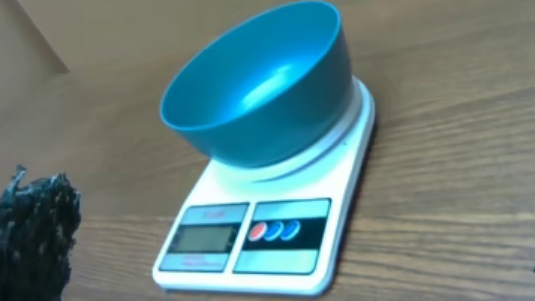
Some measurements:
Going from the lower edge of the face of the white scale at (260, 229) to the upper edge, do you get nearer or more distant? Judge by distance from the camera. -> More distant.
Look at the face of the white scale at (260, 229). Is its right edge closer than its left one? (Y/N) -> Y
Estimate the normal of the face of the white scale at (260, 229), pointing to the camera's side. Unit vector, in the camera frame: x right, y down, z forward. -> x=-0.51, y=-0.61, z=-0.61
